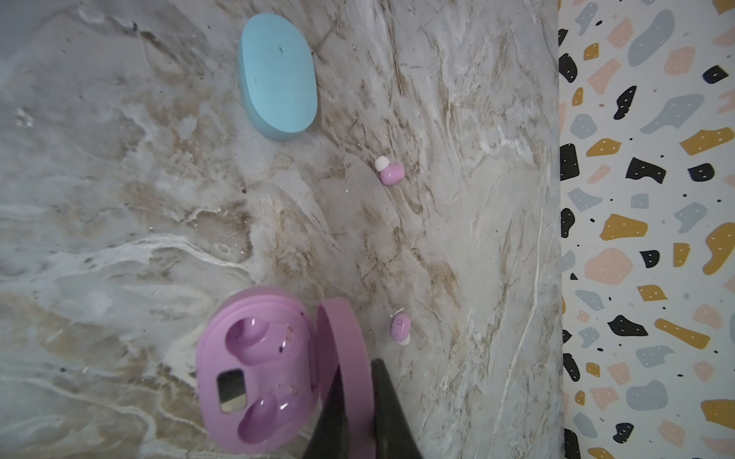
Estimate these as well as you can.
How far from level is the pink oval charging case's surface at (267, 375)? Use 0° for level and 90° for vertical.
7°.
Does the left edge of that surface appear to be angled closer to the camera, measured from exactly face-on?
Yes.
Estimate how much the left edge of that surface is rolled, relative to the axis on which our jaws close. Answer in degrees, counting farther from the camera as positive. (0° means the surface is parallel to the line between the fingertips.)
-28
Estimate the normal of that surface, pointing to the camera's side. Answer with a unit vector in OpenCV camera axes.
(0.50, -0.01, -0.87)
